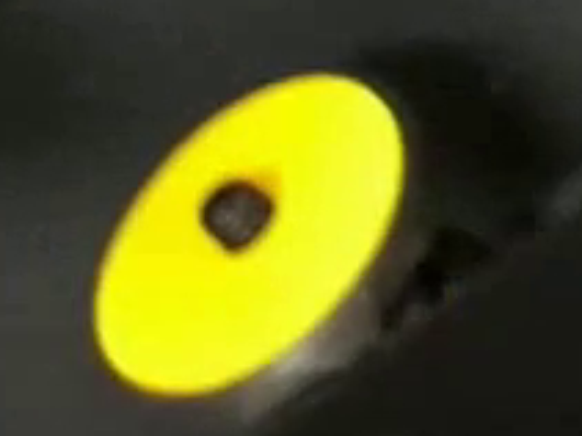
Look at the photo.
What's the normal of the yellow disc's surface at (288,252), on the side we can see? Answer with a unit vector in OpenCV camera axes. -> x=-0.51, y=-0.46, z=-0.73
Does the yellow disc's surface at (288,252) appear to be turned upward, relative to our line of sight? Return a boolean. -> true
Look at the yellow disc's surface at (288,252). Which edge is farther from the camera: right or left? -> the left edge
